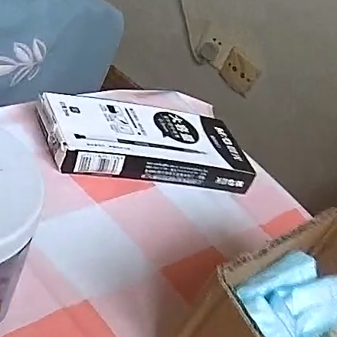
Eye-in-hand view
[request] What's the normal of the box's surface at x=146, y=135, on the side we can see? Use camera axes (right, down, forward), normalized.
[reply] (0.41, -0.73, -0.55)
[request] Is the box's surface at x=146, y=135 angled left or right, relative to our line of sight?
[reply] right
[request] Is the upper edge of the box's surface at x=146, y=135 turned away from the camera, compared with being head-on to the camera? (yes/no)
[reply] yes
